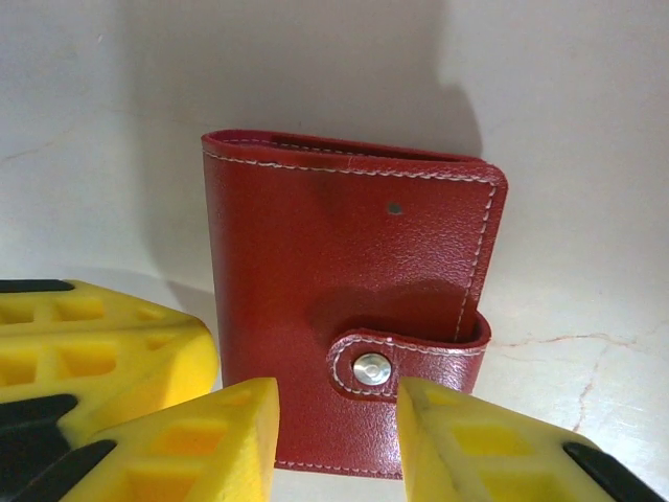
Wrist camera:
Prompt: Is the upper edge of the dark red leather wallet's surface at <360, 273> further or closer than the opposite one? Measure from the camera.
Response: closer

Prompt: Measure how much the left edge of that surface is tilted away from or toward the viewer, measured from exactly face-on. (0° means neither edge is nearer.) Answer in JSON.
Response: {"direction": "away", "degrees": 2}

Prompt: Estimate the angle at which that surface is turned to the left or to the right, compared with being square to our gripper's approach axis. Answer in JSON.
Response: {"direction": "left", "degrees": 5}

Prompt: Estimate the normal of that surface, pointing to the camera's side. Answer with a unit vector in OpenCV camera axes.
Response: (-0.09, 0.35, -0.93)

